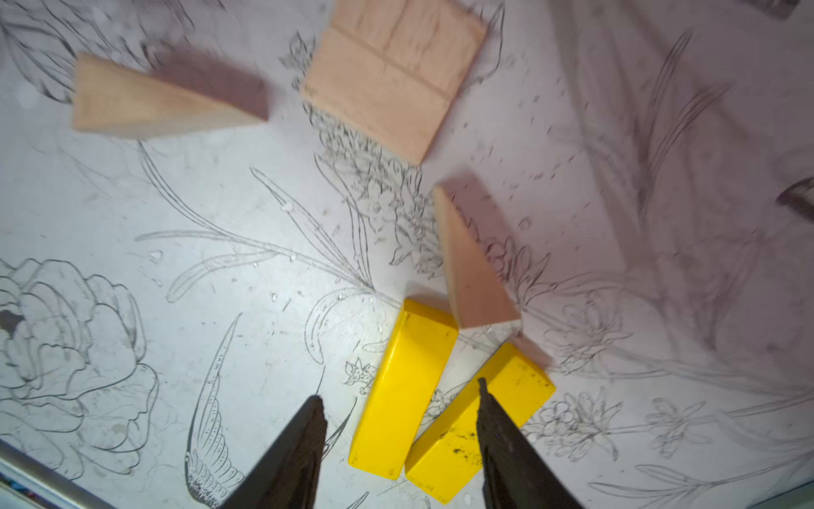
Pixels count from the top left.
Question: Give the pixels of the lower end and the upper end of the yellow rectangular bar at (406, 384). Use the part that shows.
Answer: (368, 477) and (437, 308)

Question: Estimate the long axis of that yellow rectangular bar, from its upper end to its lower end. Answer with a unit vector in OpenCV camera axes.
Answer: (-0.36, 0.91, 0.21)

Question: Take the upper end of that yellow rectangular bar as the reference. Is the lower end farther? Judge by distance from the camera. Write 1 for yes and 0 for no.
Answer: 1

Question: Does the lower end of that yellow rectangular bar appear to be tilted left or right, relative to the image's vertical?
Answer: Left

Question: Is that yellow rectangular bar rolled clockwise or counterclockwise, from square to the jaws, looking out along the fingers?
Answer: Clockwise

